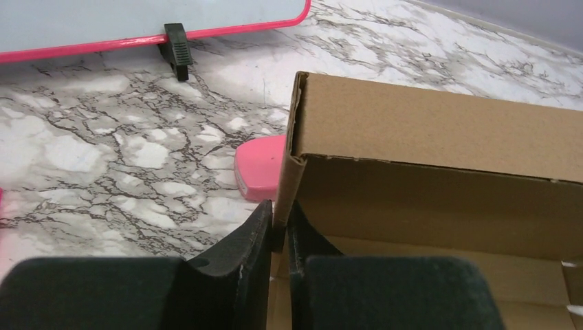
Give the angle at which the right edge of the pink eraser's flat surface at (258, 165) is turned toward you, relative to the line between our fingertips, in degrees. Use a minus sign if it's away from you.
-10

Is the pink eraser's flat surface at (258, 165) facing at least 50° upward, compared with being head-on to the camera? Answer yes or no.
No.

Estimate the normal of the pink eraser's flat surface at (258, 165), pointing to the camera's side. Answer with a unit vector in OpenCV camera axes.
(0.17, -0.45, -0.87)

